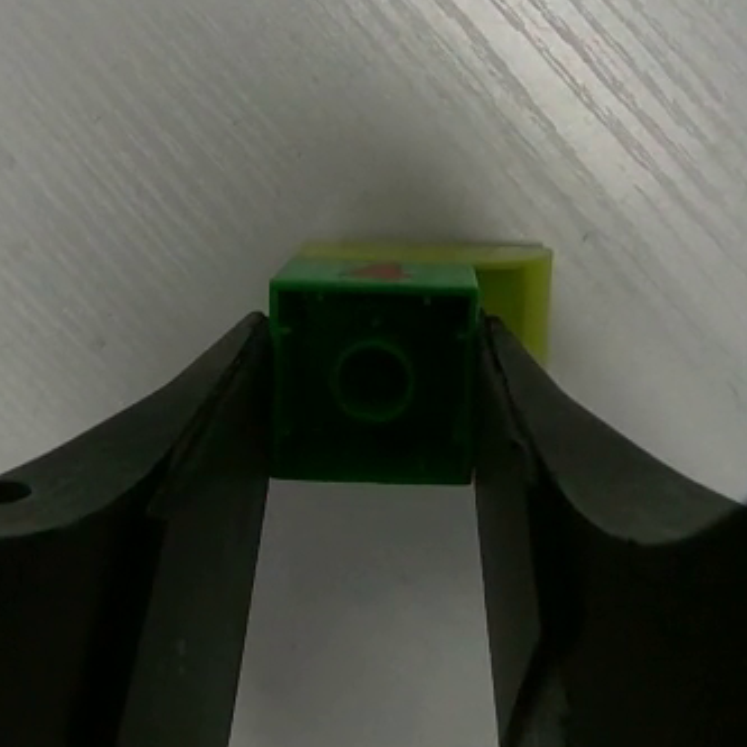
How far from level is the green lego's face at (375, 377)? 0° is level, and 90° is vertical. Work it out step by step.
Normal (right, down, forward): x=-0.11, y=0.24, z=-0.96
Up: x=-0.06, y=0.31, z=-0.95
Result: 5°
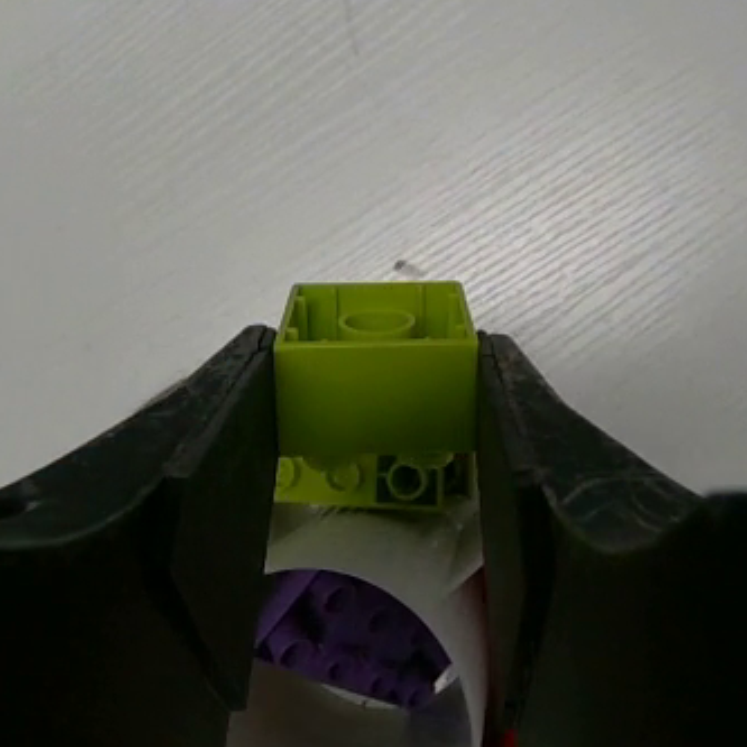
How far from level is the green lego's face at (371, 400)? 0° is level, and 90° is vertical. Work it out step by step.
Normal (right, down, forward): x=-0.02, y=0.37, z=-0.93
Up: x=-0.15, y=0.01, z=-0.99
Result: 22°
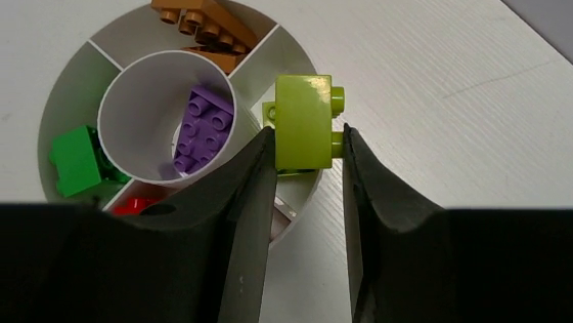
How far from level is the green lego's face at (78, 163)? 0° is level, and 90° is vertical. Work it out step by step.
Normal (right, down, forward): x=-0.10, y=-0.11, z=-0.99
Up: x=-0.07, y=-0.11, z=-0.99
Result: 2°
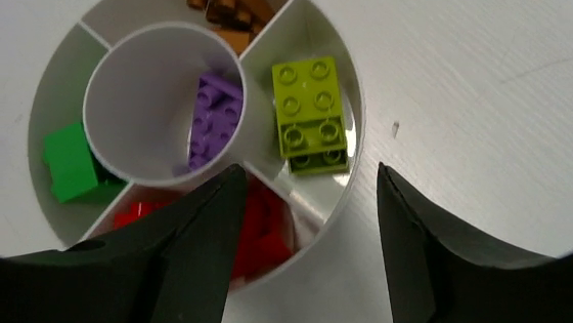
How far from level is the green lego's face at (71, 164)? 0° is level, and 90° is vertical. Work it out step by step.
Normal (right, down, forward): x=-0.22, y=-0.11, z=-0.97
Up: x=-0.16, y=-0.12, z=-0.98
Result: 3°
